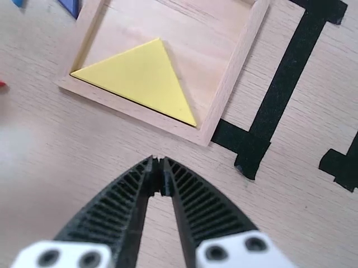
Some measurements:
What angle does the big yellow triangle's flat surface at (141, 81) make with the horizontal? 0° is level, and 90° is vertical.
1 deg.
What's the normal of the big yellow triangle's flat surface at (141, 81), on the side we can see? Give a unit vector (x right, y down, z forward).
x=0.06, y=0.07, z=-1.00
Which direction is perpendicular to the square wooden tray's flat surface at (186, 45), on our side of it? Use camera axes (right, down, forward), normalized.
x=0.06, y=0.05, z=-1.00
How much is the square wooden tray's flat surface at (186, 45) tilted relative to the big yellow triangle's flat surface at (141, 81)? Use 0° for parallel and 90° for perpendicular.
1 deg.
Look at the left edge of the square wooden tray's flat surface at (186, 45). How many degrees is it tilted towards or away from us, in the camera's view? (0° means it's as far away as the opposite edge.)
6 deg towards.
